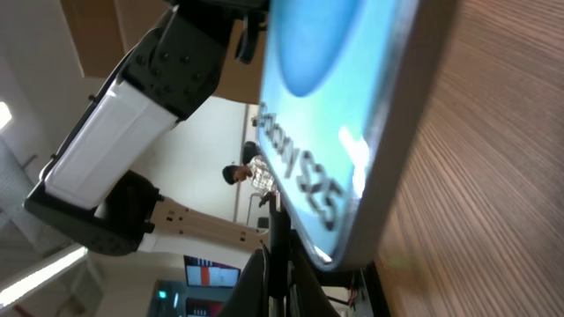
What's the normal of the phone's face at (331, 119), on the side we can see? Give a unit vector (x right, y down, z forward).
[-0.94, -0.03, -0.35]

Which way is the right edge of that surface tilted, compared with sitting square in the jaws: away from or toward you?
toward

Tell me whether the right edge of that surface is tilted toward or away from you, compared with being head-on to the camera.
toward

